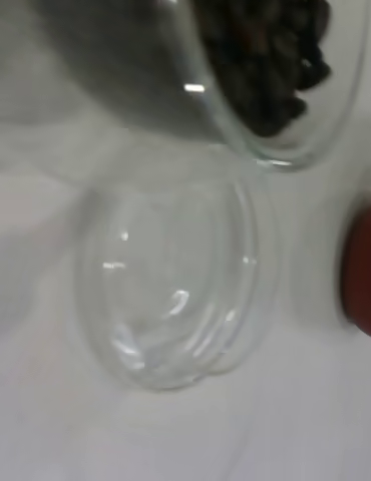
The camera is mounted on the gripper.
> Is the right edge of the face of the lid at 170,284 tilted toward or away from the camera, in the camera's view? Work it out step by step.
Normal (right, down, forward): (0.79, 0.09, -0.60)
Result: away from the camera
